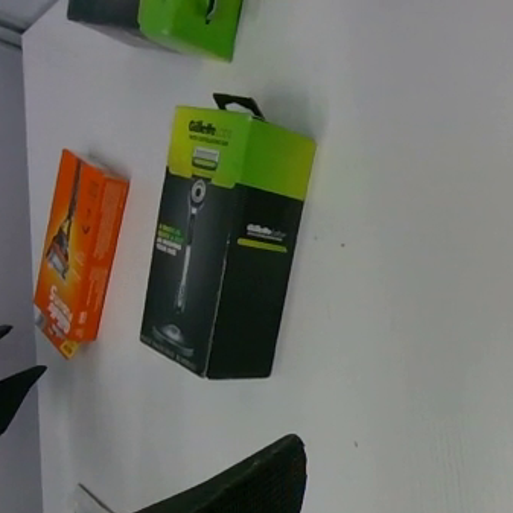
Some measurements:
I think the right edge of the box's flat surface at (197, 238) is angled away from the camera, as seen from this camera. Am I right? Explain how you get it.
Normal (right, down, forward): x=-0.81, y=-0.13, z=-0.57
Result: no
